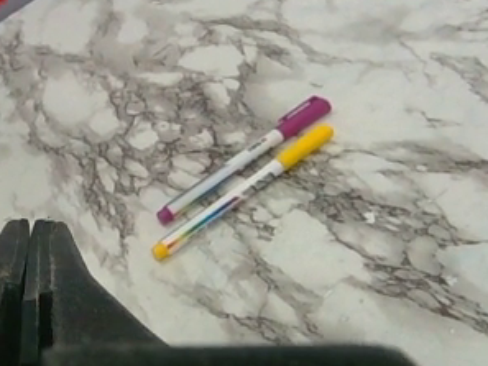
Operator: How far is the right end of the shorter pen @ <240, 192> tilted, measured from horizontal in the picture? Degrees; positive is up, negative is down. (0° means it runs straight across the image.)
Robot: 35
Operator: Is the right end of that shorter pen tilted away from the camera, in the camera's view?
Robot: yes
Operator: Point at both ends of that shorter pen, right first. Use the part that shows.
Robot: <331, 127> and <153, 254>
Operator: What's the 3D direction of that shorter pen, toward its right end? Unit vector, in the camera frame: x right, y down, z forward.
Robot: x=0.75, y=-0.55, z=0.36
